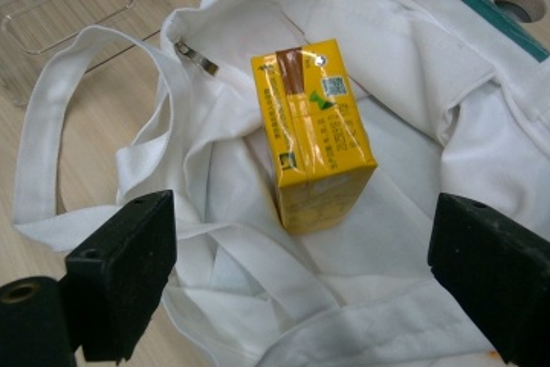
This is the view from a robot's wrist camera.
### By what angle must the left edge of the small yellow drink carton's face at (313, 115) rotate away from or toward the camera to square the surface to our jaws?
turn it 5 deg toward the camera

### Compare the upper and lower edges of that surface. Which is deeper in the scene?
upper

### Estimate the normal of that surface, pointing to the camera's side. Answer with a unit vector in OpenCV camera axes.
[-0.06, -0.29, -0.95]

